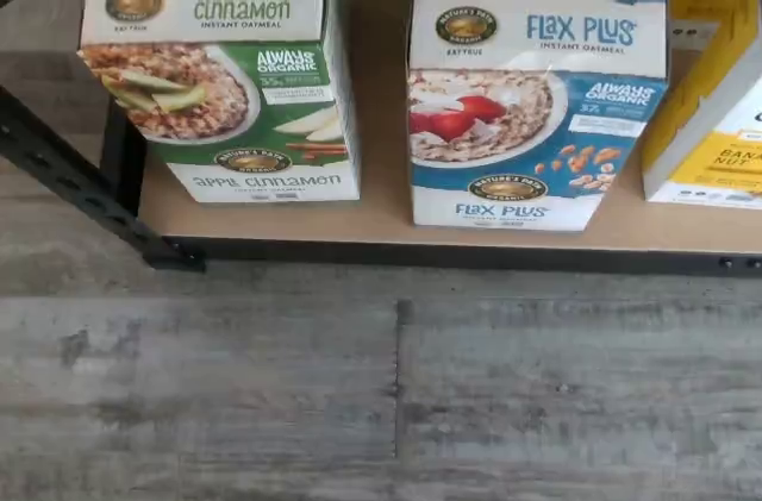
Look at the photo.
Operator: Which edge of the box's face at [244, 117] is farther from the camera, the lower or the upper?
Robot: lower
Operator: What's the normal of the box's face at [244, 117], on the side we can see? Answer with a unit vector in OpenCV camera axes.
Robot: x=0.00, y=0.95, z=-0.33
